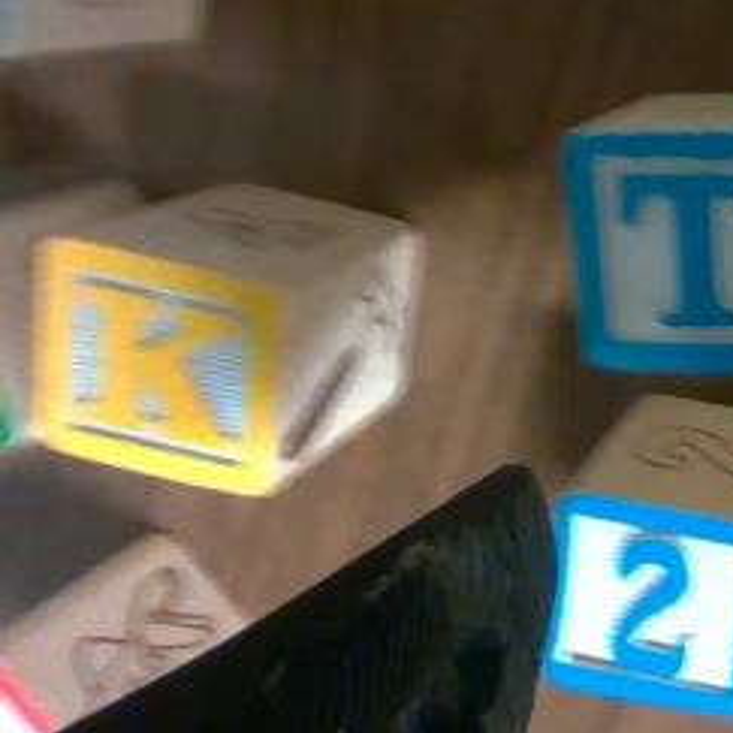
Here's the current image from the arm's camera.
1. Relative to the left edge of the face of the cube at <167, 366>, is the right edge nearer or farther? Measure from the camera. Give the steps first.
Normal (right, down, forward): (-0.52, 0.35, -0.78)
Result: nearer
